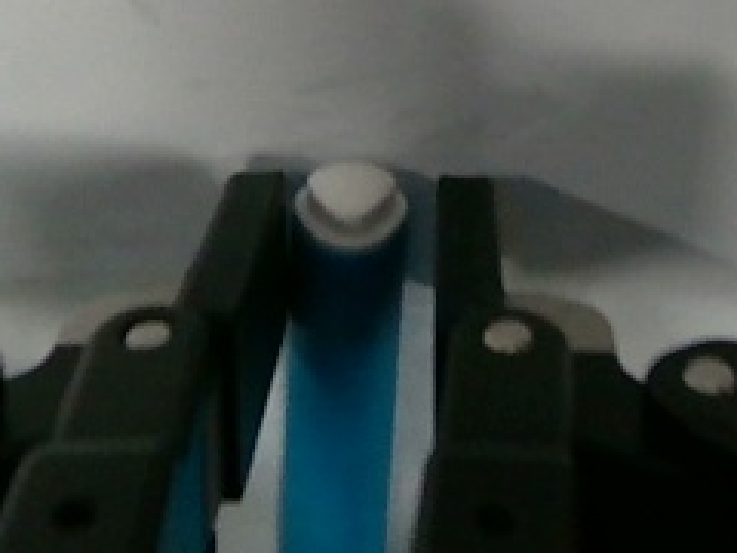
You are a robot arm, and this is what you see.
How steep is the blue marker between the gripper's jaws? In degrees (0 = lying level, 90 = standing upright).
4°

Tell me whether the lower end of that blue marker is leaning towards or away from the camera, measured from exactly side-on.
away

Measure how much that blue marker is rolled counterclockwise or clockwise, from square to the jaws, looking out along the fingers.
6° clockwise

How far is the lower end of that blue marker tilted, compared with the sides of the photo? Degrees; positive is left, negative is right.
5

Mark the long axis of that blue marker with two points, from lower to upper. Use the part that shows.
(x=327, y=552) and (x=358, y=163)

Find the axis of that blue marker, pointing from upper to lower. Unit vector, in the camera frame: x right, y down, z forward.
x=-0.07, y=0.84, z=0.54

